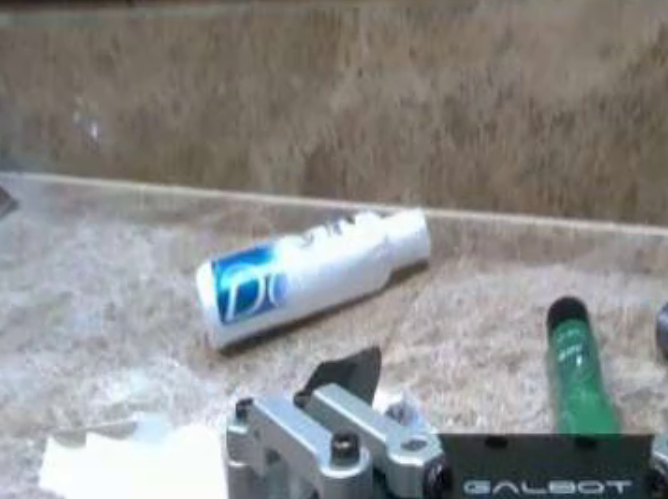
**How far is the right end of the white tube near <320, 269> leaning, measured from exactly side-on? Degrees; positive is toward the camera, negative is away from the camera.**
-10

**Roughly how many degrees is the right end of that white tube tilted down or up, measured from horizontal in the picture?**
up by 20°

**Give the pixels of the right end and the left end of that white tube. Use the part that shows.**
<427, 231> and <201, 311>

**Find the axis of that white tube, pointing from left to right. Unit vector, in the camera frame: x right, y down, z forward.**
x=0.95, y=-0.24, z=0.19

